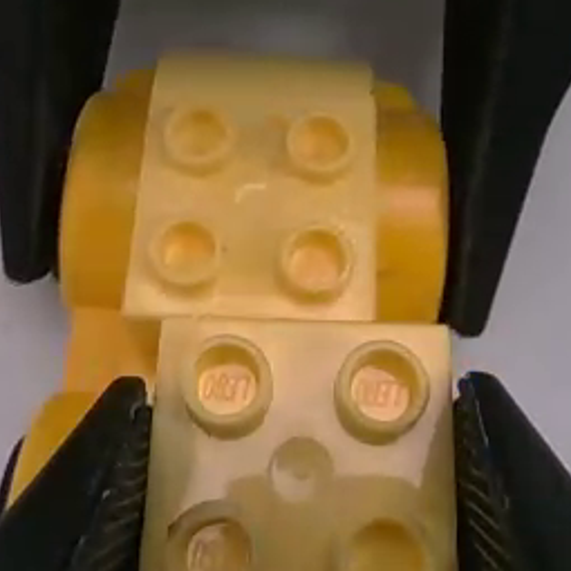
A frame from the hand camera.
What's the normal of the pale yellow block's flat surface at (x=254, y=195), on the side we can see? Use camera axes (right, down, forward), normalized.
[0.02, -0.25, -0.97]
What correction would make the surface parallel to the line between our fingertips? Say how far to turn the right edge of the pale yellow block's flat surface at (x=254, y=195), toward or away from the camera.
turn it 1 degree toward the camera
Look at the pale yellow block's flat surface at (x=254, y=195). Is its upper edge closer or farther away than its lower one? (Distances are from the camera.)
farther away
